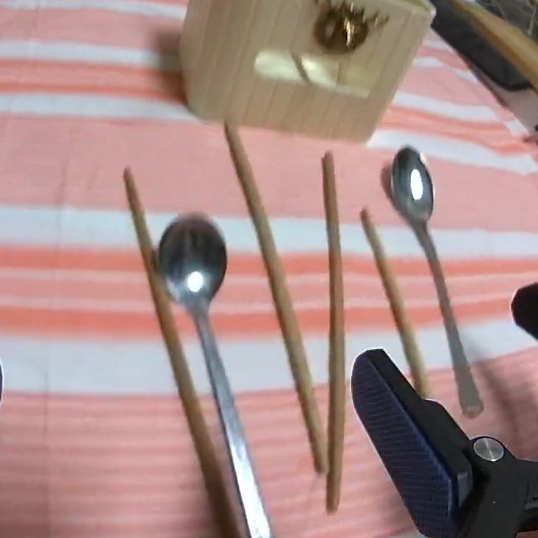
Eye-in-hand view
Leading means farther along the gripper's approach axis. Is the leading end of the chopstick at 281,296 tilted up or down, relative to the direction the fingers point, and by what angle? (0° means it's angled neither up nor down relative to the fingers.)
36° up.
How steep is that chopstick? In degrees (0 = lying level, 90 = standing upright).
0°.
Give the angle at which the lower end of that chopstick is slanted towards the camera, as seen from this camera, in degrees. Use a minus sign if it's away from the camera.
32
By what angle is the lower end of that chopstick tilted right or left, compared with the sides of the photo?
15° right.
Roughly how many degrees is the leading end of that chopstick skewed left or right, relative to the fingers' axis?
8° left.
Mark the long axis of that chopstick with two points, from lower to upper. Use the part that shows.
324,472 and 228,121
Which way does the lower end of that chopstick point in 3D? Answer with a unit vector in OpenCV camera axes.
(0.23, 0.83, -0.52)
